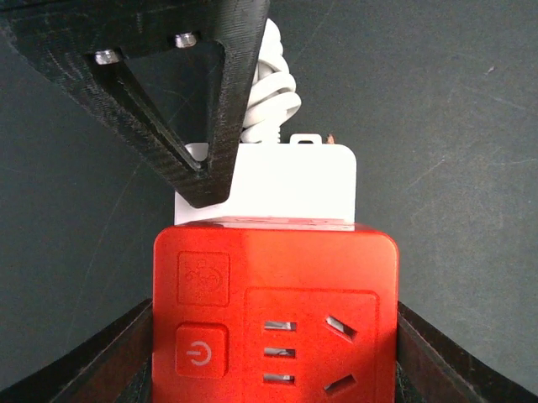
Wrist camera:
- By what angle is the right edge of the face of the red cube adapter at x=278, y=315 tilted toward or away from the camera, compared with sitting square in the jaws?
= 4 degrees toward the camera
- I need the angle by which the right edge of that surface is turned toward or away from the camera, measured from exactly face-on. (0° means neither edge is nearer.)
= 4 degrees toward the camera
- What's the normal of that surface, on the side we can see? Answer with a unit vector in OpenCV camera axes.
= (-0.09, 0.00, -1.00)
